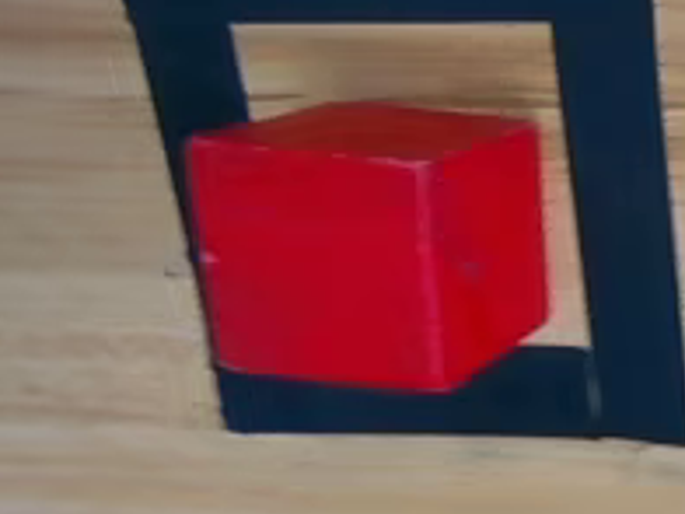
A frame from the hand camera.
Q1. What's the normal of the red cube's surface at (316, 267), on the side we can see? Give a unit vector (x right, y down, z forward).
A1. (-0.55, 0.27, -0.79)

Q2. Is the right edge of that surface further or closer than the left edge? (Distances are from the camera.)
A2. closer

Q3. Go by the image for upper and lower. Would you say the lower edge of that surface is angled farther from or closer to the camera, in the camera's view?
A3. farther from the camera

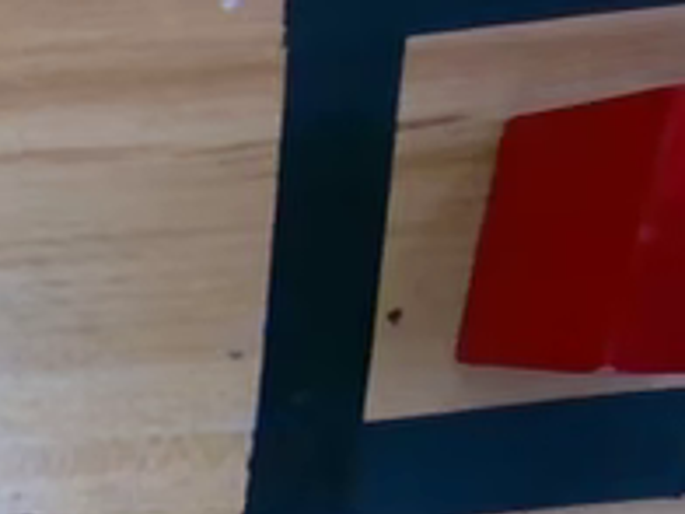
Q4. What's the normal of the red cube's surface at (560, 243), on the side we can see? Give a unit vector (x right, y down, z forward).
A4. (-0.87, -0.03, -0.49)

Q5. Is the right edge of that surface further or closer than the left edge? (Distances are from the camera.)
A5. closer

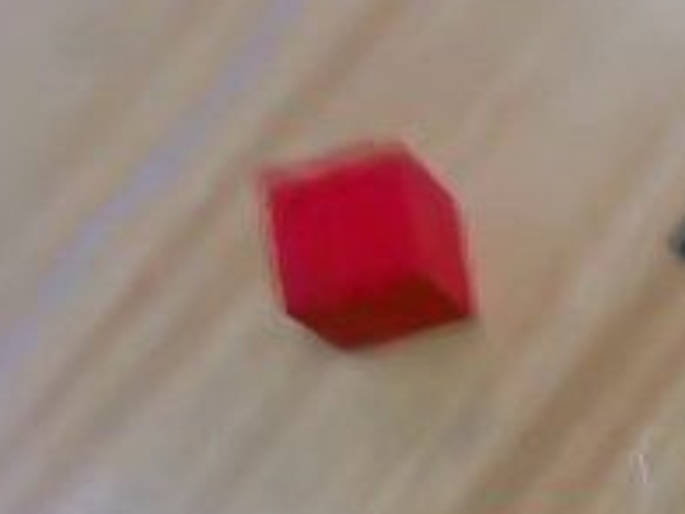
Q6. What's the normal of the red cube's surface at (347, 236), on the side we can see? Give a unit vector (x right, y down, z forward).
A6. (-0.44, -0.37, -0.82)

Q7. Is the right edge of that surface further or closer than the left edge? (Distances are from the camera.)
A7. closer

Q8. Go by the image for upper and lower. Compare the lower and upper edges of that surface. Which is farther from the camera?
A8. the upper edge

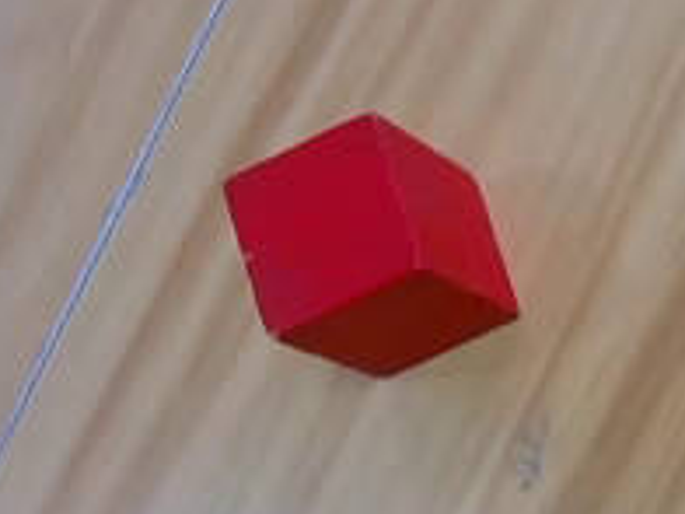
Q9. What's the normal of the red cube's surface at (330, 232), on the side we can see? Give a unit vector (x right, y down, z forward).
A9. (-0.59, -0.28, -0.76)

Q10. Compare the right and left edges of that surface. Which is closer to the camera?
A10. the right edge

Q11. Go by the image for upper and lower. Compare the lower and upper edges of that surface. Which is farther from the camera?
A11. the upper edge

